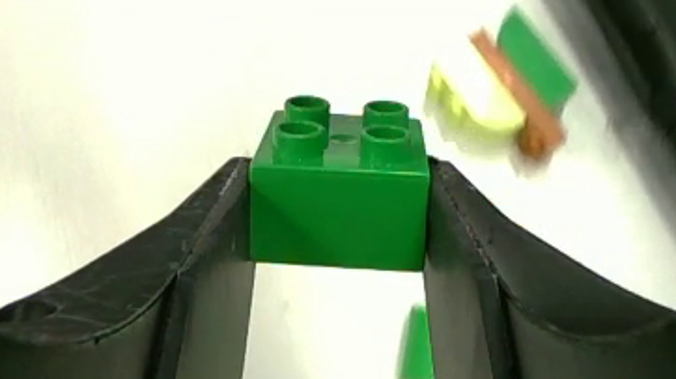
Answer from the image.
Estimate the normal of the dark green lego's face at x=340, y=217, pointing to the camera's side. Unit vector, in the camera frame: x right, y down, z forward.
(-0.06, 0.42, -0.90)
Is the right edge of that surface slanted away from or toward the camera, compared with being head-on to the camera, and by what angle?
4° toward
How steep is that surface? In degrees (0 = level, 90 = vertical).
38°
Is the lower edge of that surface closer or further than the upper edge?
Further
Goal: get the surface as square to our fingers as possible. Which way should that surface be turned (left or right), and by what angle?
Turn it 3° right
